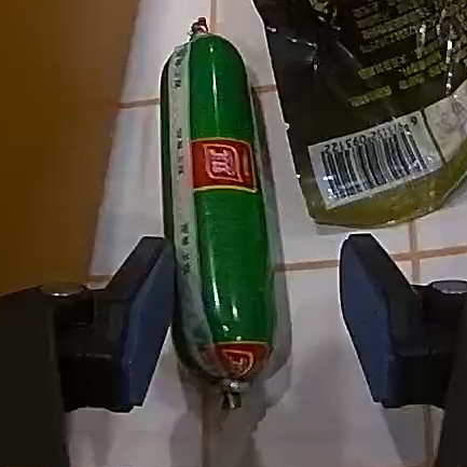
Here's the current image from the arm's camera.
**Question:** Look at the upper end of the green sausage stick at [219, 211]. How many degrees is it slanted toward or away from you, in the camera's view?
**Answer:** away by 28 degrees

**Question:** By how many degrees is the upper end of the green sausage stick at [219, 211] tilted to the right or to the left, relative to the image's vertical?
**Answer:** left by 6 degrees

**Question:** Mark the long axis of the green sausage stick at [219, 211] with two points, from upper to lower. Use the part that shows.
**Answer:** [198, 19] and [241, 402]

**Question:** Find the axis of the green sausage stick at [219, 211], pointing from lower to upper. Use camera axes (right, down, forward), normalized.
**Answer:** [-0.11, -0.90, 0.41]

